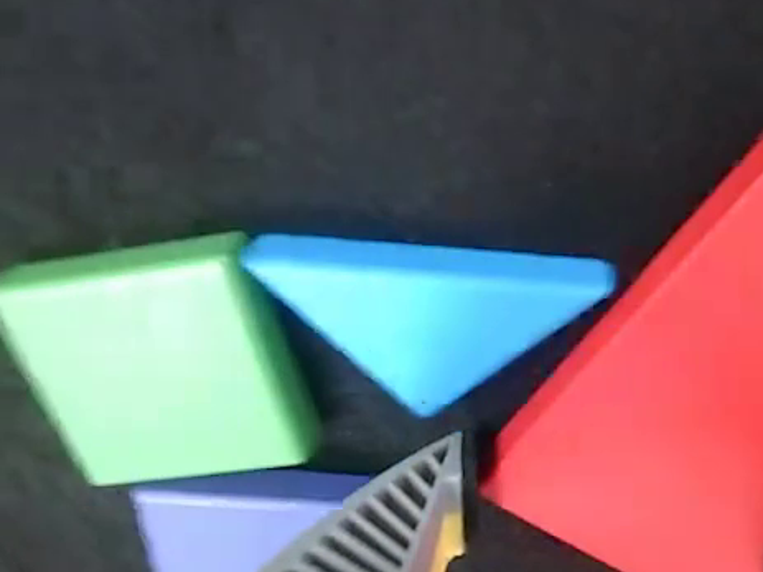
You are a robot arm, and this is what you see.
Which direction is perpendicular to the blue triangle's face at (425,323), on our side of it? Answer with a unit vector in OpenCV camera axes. x=-0.13, y=0.47, z=-0.87
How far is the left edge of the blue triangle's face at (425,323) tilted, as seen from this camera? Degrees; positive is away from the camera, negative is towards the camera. 6
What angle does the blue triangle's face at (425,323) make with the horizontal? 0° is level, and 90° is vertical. 3°.
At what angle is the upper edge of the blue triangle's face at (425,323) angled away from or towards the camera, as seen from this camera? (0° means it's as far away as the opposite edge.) 31° towards the camera.
